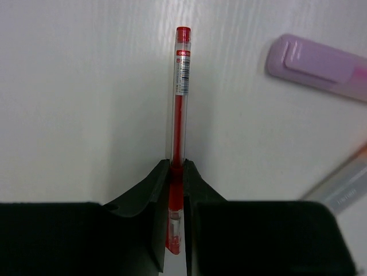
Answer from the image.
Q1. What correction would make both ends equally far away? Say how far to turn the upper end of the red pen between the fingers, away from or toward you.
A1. turn it away from me by 13°

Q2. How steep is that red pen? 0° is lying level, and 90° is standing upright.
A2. 5°

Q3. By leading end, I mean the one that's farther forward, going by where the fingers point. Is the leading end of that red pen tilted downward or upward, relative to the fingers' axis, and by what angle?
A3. upward by 50°

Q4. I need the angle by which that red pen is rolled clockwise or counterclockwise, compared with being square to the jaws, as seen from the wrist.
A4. clockwise by 4°

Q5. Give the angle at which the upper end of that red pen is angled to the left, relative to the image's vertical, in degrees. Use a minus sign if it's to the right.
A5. -2

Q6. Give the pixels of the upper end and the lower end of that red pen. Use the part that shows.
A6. (183, 26) and (173, 254)

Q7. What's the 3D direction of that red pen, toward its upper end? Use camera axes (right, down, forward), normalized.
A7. x=0.04, y=-0.98, z=-0.17

